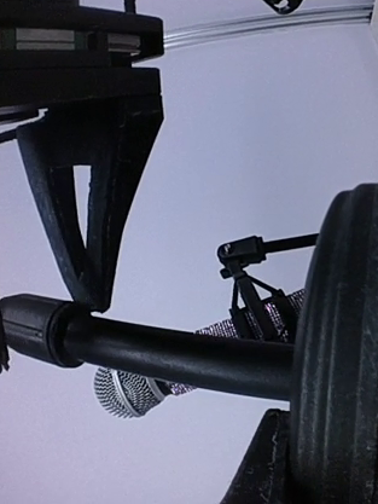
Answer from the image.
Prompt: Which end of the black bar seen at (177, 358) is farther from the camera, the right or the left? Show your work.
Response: Ends: right (291, 377); left (65, 332)
Axis, left to right (right, down, forward): [0.88, 0.08, -0.46]
Result: the left end

